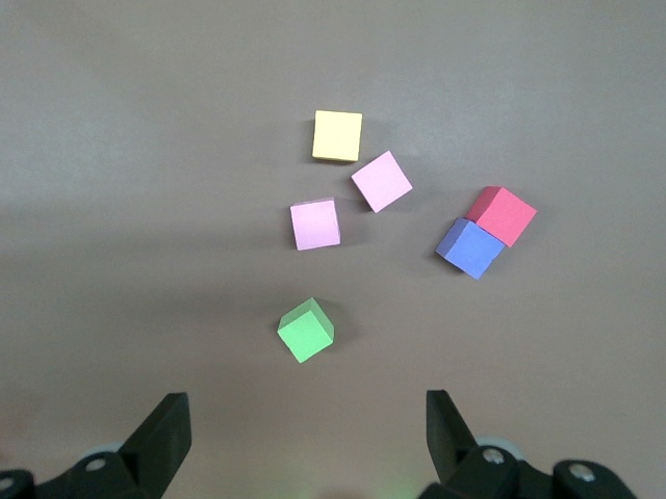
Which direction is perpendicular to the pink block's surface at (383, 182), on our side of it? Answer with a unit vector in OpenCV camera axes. [-0.06, 0.19, -0.98]
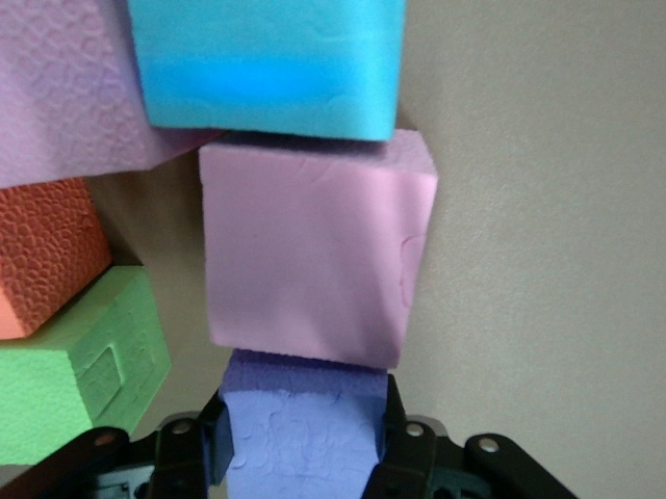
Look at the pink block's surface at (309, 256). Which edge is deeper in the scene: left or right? Left.
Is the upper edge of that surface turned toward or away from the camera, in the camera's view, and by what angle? 27 deg toward.
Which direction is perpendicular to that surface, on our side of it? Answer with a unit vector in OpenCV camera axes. [-0.12, 0.43, -0.90]
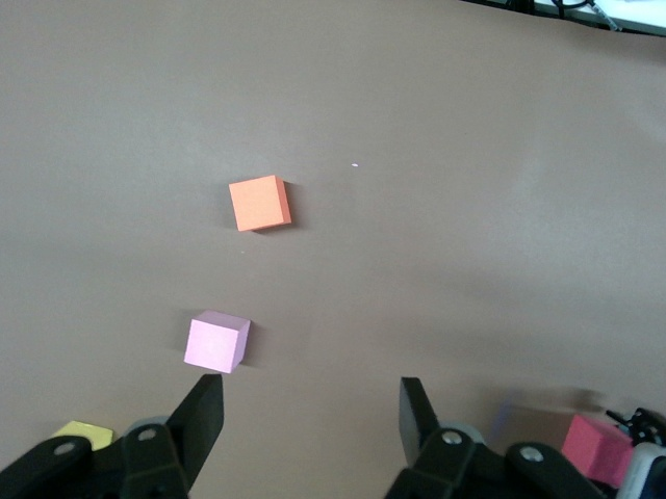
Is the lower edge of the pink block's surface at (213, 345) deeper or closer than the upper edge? Deeper.
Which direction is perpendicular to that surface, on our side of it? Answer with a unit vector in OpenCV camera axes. [-0.03, 0.08, -1.00]
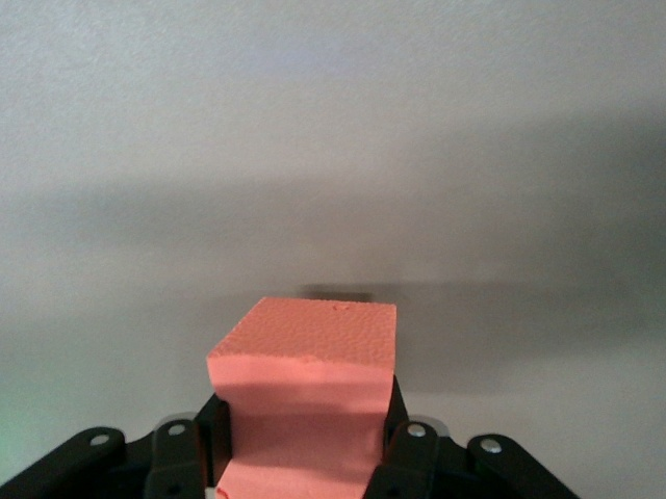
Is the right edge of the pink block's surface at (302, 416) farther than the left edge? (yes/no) No.
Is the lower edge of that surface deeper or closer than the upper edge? Deeper.
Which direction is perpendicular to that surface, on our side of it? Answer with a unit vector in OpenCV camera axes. [-0.14, 0.28, -0.95]
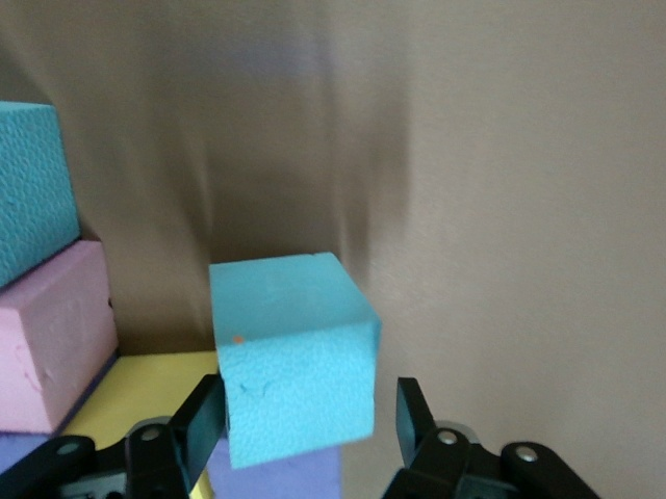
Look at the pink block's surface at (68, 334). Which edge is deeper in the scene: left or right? Right.
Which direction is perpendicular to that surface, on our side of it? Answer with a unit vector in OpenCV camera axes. [1.00, 0.06, 0.04]
